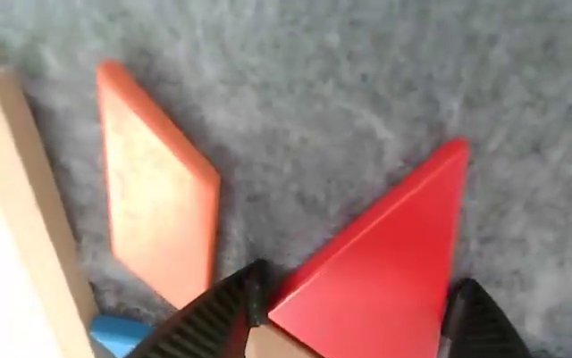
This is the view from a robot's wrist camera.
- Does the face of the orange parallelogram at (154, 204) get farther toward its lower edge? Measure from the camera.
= yes
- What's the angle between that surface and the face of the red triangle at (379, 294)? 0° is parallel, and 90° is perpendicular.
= 7 degrees
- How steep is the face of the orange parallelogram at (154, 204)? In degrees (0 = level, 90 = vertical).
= 2 degrees
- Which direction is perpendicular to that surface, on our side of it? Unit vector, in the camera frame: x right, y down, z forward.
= (-0.07, 0.42, -0.90)
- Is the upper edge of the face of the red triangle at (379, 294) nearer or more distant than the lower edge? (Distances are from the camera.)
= nearer
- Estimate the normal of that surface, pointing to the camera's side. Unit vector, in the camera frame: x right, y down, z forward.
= (-0.01, 0.33, -0.94)
